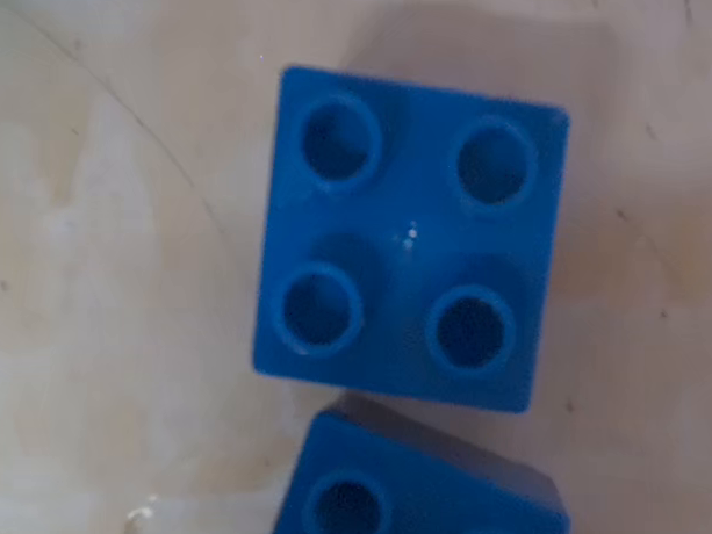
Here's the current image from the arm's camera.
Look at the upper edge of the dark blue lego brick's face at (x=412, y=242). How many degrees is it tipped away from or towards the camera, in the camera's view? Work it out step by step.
Normal (right, down, forward): x=-0.17, y=-0.04, z=-0.99
Result: away by 4°
